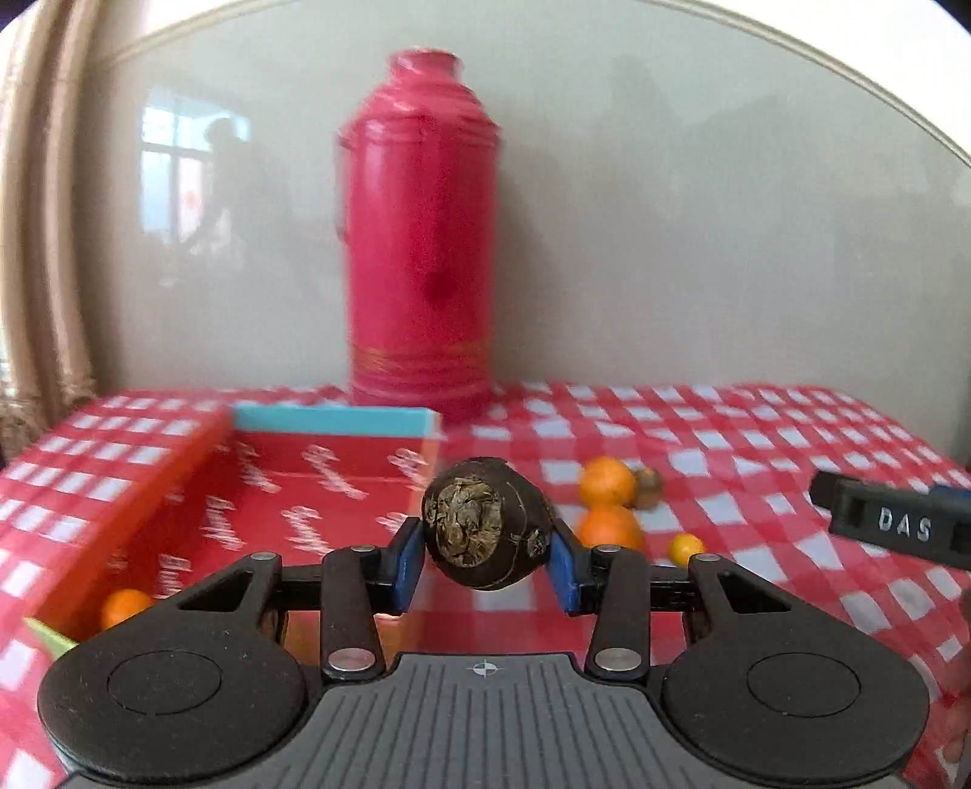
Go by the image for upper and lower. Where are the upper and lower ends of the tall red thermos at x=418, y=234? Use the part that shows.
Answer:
x=422, y=48 and x=422, y=425
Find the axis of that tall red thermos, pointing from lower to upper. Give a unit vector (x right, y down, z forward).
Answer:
(0.02, -0.93, -0.37)
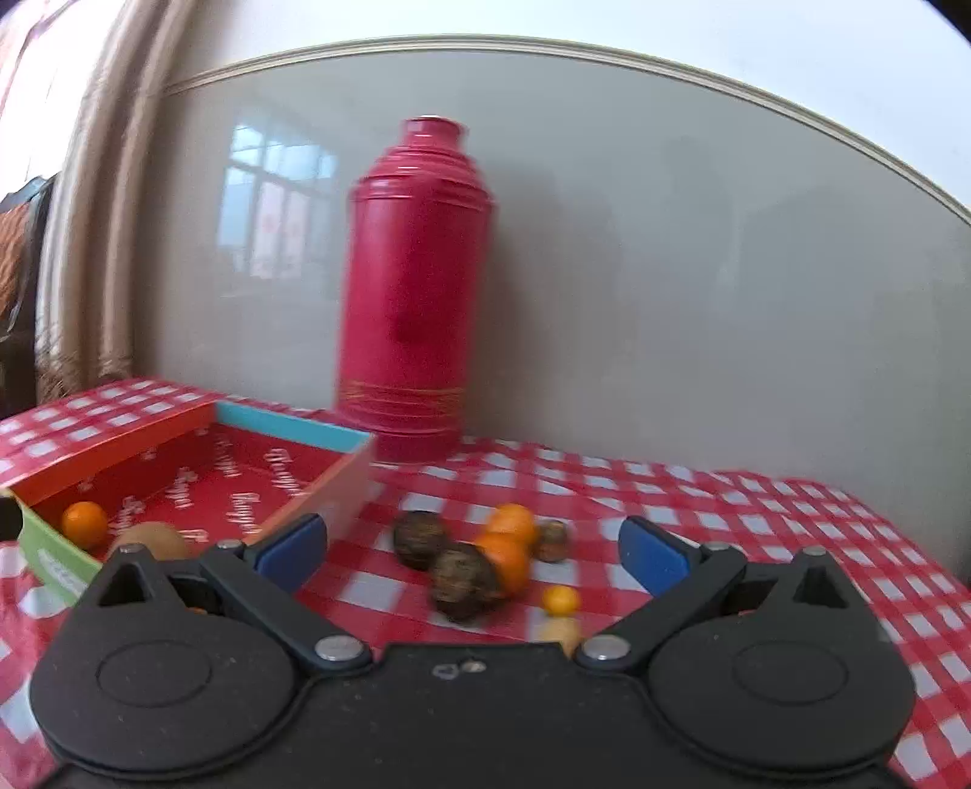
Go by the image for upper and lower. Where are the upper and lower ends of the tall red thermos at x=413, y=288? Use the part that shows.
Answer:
x=438, y=116 and x=396, y=463
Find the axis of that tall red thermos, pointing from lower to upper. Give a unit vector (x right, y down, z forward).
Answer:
(0.14, -0.96, -0.25)
